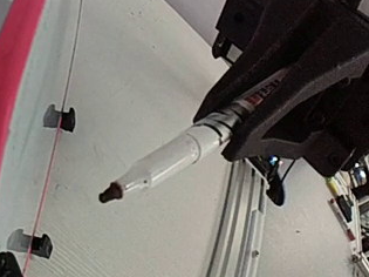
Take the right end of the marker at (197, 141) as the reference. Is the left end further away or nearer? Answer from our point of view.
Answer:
Nearer
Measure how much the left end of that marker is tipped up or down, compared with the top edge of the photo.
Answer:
35° down
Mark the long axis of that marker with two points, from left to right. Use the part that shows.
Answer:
(101, 202) and (288, 72)
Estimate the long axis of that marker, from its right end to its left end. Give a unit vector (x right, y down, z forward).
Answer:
[-0.60, 0.38, -0.71]
